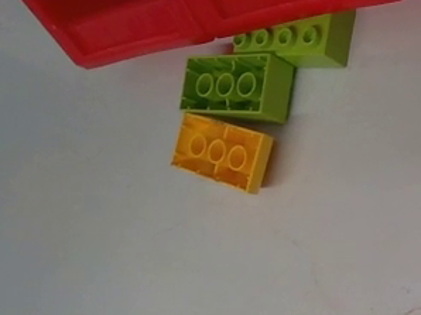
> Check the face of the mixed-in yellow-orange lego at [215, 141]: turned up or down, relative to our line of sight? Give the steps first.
Normal (right, down, forward): [-0.72, -0.15, -0.68]
Result: up
